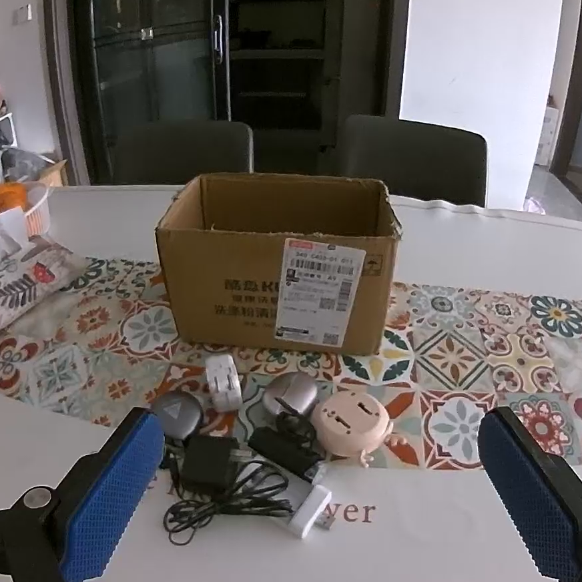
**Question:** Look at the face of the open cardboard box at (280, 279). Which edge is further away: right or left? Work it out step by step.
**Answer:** Normal (right, down, forward): [-0.10, 0.61, -0.79]
Result: left

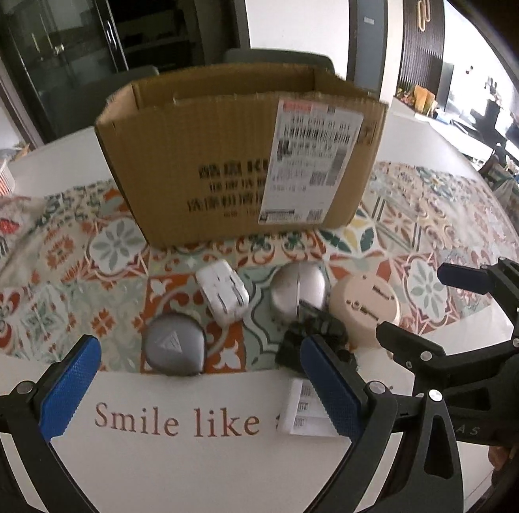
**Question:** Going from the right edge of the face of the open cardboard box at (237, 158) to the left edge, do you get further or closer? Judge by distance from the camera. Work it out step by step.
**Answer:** Normal (right, down, forward): [0.20, 0.82, -0.54]
Result: closer

